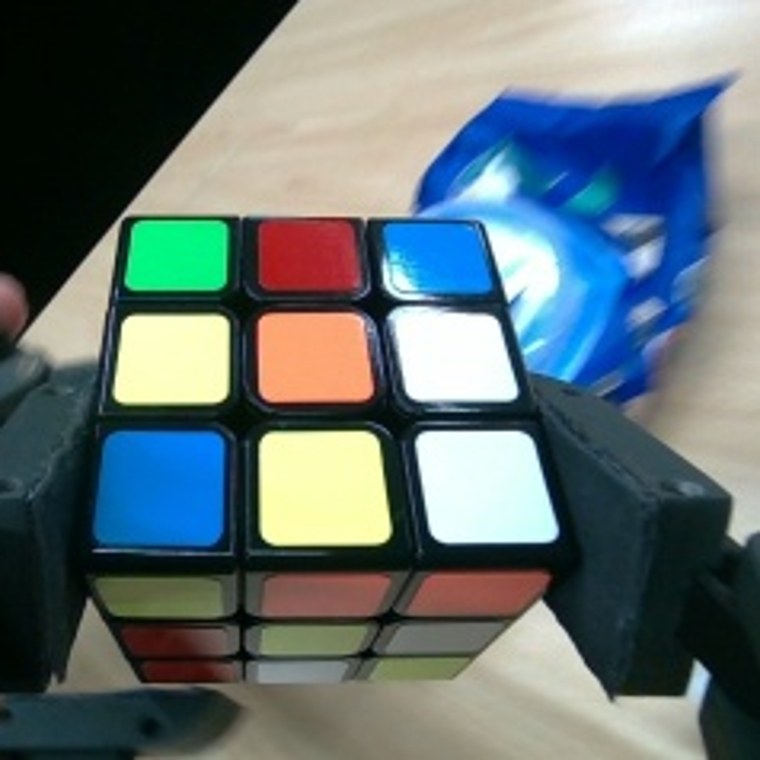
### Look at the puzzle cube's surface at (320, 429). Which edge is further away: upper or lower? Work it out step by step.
Normal (right, down, forward): x=0.18, y=-0.55, z=-0.81
Result: upper

